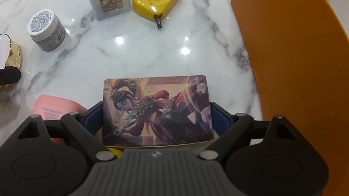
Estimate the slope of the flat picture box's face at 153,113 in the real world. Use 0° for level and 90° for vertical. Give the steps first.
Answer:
Normal (right, down, forward): (0.09, -0.26, -0.96)
Up: (0.09, -0.27, -0.96)
Result: 1°.
